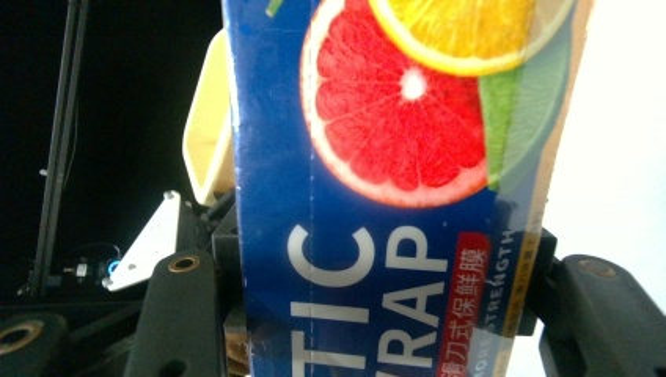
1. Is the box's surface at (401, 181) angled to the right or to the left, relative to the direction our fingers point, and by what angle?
6° to the left.
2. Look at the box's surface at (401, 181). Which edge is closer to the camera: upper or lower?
The upper edge.
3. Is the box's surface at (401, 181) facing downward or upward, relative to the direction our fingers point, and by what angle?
0°.
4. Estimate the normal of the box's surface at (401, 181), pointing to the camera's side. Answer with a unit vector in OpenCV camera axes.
x=-0.09, y=0.30, z=-0.95
